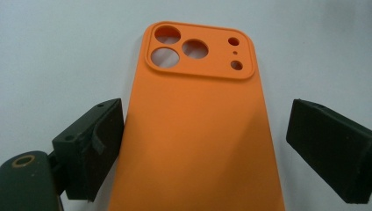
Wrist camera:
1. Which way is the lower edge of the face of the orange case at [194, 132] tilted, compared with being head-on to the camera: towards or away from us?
Towards us
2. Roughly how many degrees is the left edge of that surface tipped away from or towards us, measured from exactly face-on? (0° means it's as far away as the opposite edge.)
Towards us by 7°
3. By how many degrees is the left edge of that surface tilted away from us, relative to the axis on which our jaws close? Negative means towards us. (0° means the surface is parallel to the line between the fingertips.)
-4
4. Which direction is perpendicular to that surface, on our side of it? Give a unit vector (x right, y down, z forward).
x=0.08, y=-0.43, z=-0.90
